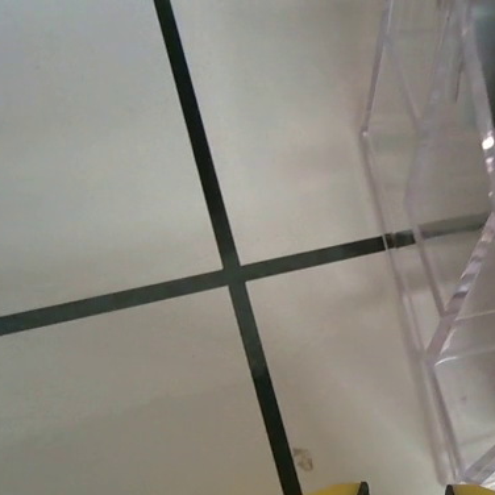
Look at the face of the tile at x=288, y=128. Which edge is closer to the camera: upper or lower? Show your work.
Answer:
Normal (right, down, forward): (-0.01, -0.33, -0.94)
Result: Lower.
